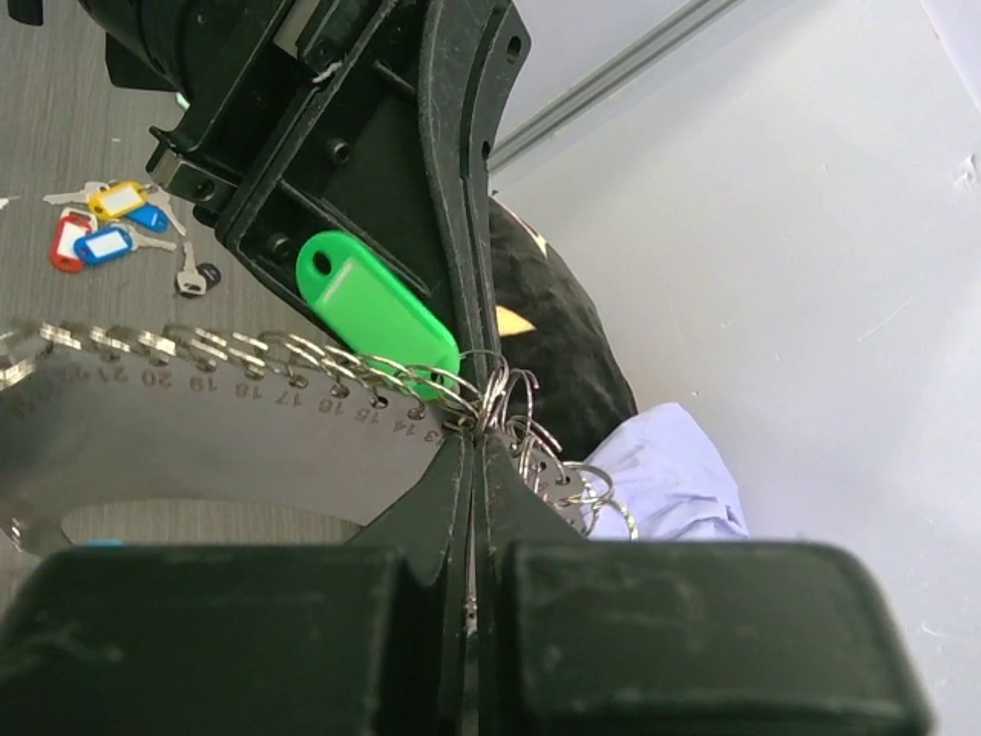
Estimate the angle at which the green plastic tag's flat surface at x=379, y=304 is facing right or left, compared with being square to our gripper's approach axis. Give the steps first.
Normal (right, down, forward): x=-0.18, y=0.11, z=-0.98
Fingers: x=-0.01, y=-0.76, z=0.65
Result: 15° left.

